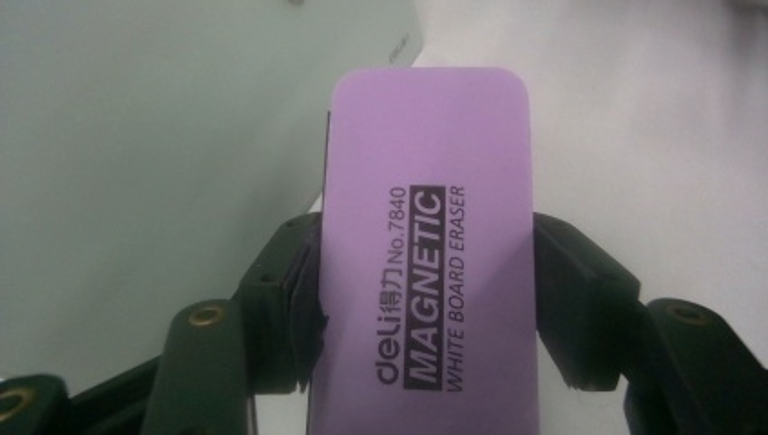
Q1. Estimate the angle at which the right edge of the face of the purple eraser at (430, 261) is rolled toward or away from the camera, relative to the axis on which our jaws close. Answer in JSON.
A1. {"direction": "toward", "degrees": 3}

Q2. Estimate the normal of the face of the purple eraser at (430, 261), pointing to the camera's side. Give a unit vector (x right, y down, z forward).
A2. [-0.05, -0.19, -0.98]

